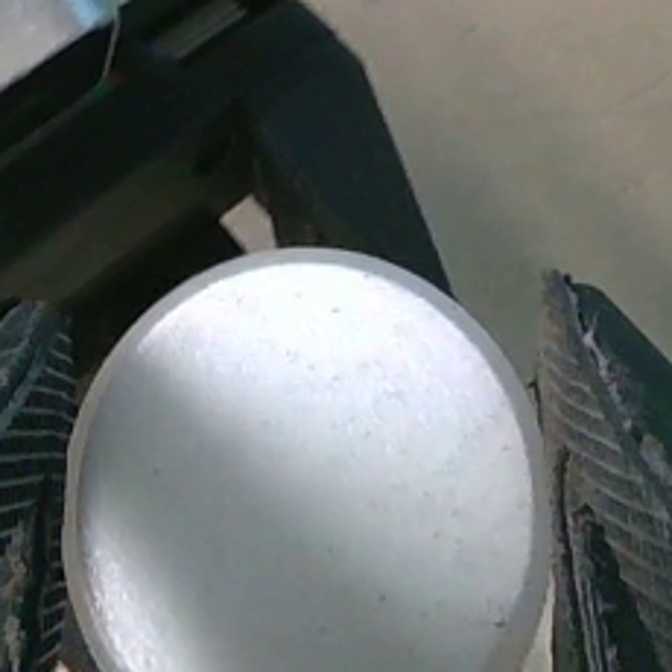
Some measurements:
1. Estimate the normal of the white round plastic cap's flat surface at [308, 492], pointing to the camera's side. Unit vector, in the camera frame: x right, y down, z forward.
(0.00, -0.21, -0.98)
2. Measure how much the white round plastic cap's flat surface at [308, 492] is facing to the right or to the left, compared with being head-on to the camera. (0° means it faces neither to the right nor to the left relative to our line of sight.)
1° left.
